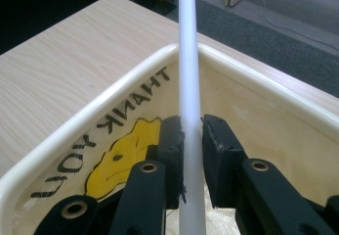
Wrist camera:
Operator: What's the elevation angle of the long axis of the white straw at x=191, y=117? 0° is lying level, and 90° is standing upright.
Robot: 8°
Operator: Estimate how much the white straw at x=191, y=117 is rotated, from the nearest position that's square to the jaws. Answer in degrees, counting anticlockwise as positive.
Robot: 1
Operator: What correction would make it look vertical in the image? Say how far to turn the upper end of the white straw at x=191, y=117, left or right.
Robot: turn it right by 3°
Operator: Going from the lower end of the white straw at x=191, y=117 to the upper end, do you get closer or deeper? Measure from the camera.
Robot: deeper
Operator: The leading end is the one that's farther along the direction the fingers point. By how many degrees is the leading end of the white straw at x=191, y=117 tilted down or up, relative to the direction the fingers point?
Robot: up by 48°
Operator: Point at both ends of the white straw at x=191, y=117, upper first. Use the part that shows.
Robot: x=184, y=0 and x=197, y=234
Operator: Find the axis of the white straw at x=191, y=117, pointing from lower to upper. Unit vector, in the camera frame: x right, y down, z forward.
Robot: x=-0.01, y=-0.92, z=0.40
